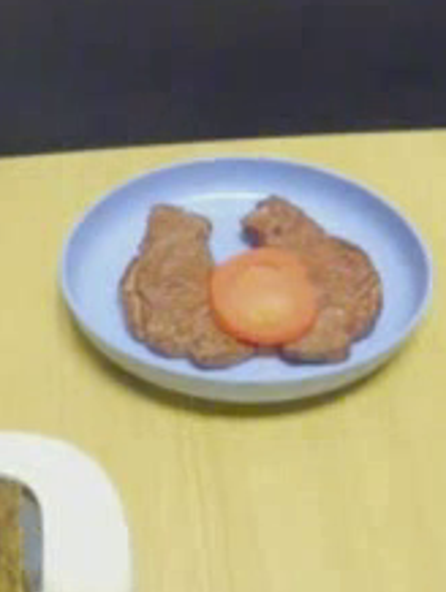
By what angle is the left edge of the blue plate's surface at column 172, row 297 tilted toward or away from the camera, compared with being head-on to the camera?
away by 3°

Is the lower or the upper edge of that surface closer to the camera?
lower

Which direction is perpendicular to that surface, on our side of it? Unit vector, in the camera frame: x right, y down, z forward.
x=0.00, y=-0.72, z=-0.70

